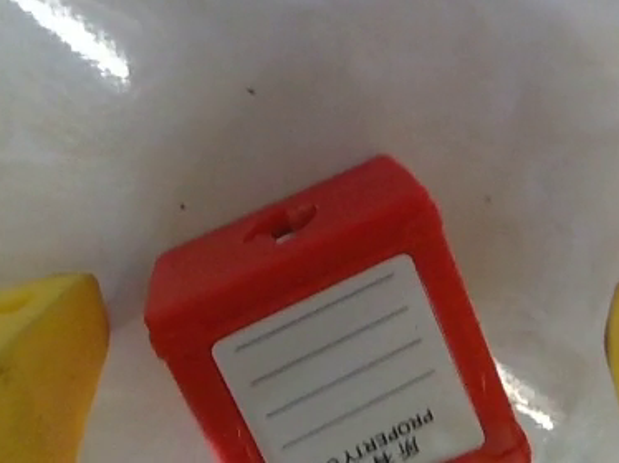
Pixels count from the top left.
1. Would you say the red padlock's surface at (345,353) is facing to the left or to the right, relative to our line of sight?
right
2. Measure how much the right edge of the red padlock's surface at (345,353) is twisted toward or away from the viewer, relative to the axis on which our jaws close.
11 degrees away
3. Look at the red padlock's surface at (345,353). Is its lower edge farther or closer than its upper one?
farther
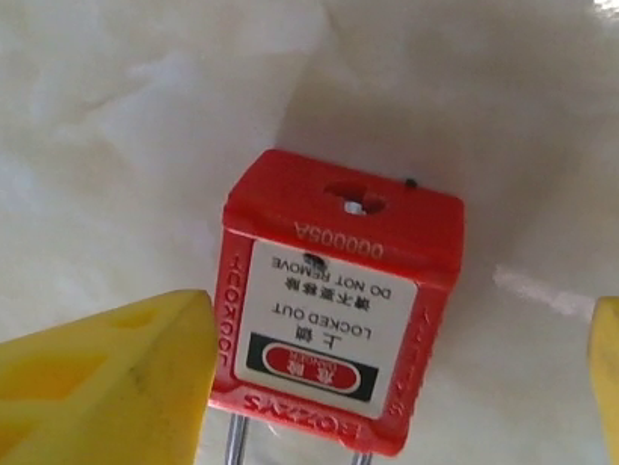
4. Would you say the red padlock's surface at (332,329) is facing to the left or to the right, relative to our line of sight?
left
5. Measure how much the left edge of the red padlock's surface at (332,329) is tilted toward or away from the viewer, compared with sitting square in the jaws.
6 degrees away
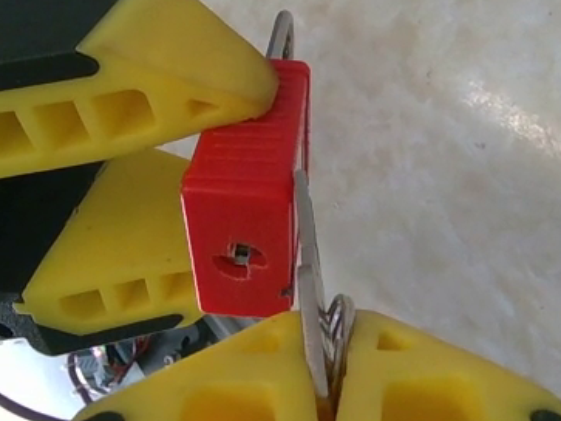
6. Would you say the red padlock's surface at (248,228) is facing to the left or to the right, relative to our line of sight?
left
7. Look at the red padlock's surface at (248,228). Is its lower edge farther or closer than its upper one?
farther
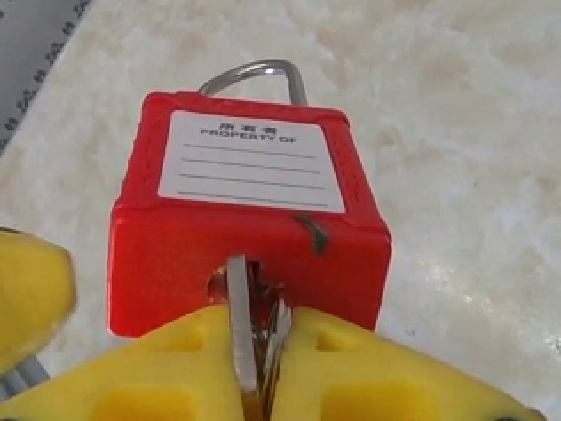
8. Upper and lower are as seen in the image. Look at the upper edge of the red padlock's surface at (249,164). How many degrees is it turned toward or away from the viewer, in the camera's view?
62 degrees away
